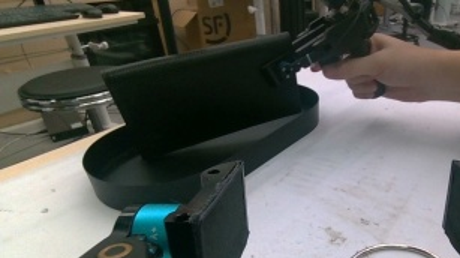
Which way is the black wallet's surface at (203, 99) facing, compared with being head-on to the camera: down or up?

down

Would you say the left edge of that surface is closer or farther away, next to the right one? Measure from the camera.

closer

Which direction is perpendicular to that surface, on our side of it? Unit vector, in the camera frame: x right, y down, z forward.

[0.22, 0.41, -0.88]

